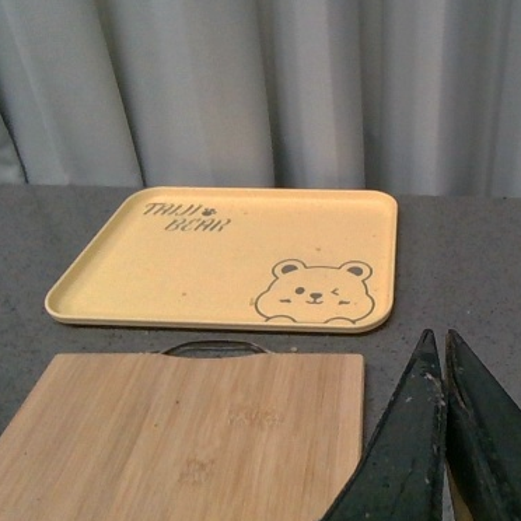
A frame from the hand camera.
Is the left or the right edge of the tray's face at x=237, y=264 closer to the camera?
The right edge.

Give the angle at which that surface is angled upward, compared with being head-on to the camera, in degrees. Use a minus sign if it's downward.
55

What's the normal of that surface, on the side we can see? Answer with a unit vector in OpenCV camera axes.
x=-0.13, y=-0.81, z=-0.57

